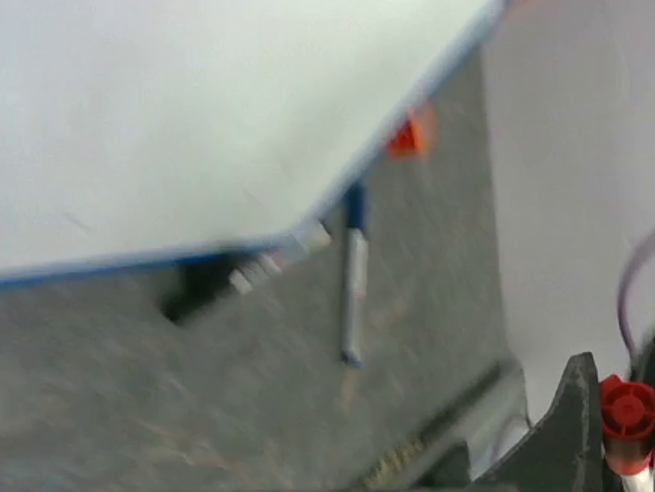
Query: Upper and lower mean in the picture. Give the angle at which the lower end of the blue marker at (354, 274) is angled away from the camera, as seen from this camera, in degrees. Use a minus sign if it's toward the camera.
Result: -3
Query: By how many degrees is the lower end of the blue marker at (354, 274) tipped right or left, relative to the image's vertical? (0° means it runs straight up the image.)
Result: Left by 3 degrees
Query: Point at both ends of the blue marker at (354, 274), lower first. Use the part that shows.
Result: (350, 366) and (359, 182)
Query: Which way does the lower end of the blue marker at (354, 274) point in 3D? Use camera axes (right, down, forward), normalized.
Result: x=-0.06, y=0.99, z=-0.10
